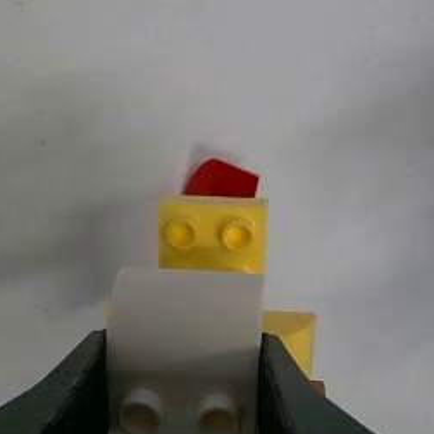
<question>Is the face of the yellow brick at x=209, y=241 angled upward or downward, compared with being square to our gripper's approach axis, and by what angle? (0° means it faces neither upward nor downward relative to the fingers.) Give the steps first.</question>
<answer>Normal (right, down, forward): x=0.08, y=0.16, z=-0.98
Fingers: x=0.01, y=-0.72, z=0.69
Result: 37 degrees up</answer>
